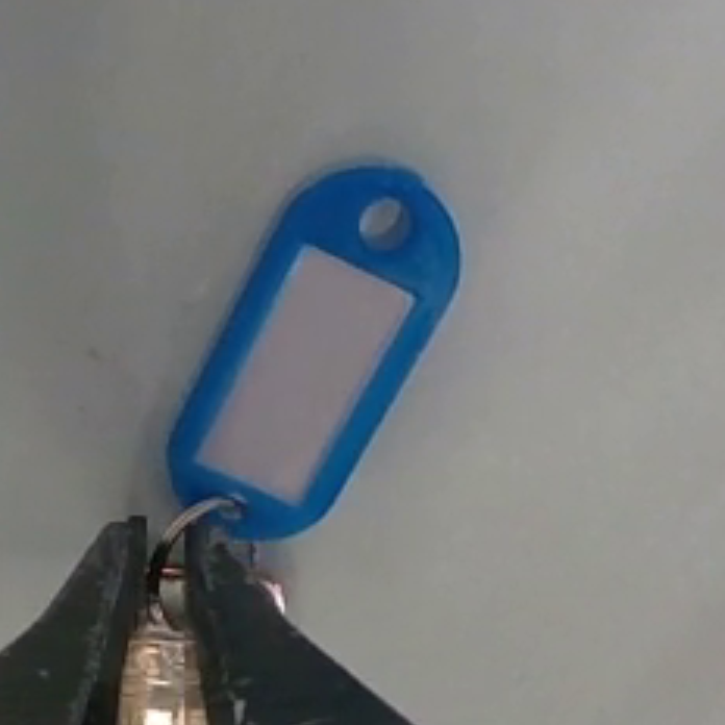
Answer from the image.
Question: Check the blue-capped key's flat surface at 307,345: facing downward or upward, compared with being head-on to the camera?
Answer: Down

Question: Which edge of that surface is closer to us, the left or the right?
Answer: Left

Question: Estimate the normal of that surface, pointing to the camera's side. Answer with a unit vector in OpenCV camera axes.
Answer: x=0.22, y=0.35, z=-0.91

